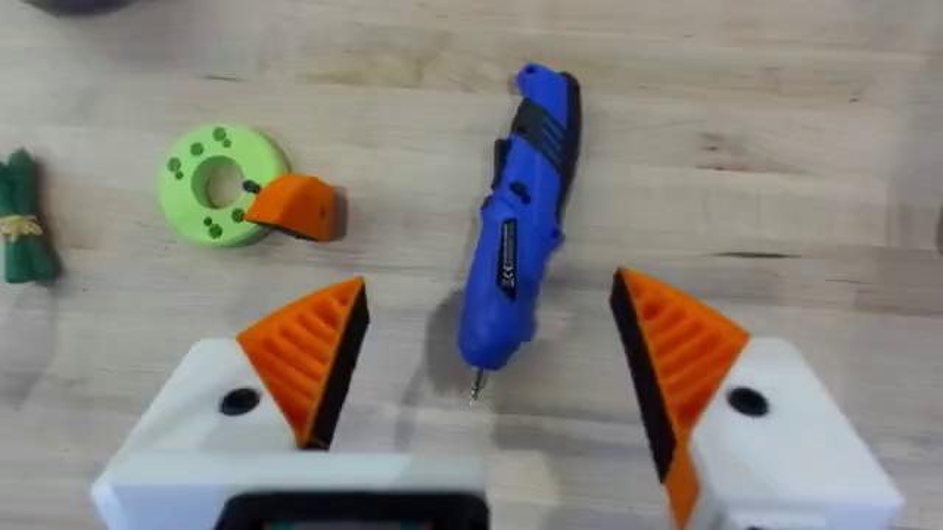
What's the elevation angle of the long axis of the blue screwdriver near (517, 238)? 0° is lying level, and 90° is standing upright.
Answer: 3 degrees
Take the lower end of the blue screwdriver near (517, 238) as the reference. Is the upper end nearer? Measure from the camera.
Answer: no
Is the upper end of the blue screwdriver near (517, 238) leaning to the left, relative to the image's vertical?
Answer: no
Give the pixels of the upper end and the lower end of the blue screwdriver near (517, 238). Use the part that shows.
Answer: (562, 70) and (473, 400)
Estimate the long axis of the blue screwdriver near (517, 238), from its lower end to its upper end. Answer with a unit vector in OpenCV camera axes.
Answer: (0.27, -0.96, 0.11)
